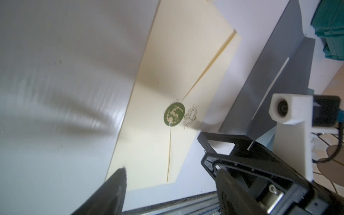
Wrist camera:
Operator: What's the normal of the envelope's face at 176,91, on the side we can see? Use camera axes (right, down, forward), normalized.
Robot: x=0.48, y=0.40, z=-0.78
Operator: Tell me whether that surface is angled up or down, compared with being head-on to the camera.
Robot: down
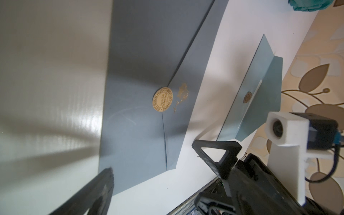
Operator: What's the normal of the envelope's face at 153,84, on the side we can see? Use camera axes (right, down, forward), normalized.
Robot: x=0.60, y=0.41, z=-0.69
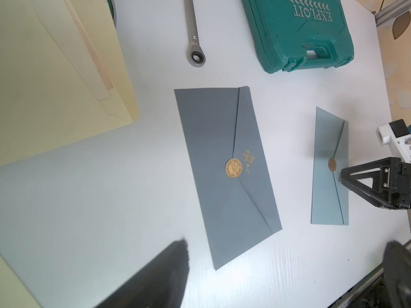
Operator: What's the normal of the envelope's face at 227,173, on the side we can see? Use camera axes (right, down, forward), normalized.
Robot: x=0.29, y=-0.10, z=-0.95
